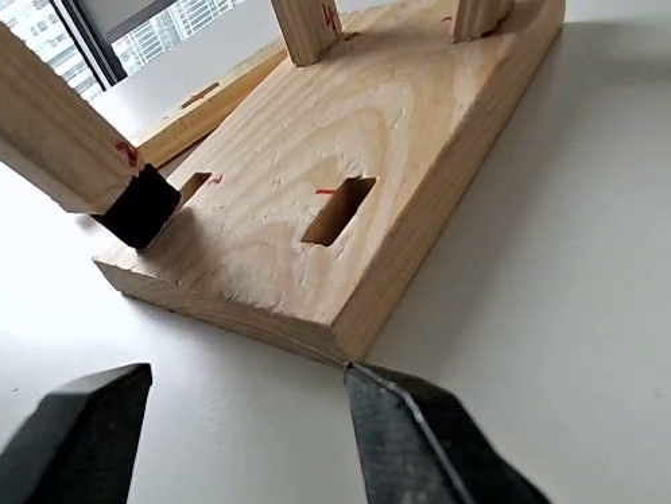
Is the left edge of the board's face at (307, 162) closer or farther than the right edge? Farther
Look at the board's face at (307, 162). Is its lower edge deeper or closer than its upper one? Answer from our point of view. Closer
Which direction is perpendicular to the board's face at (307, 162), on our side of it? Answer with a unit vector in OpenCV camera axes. x=-0.26, y=-0.72, z=-0.65
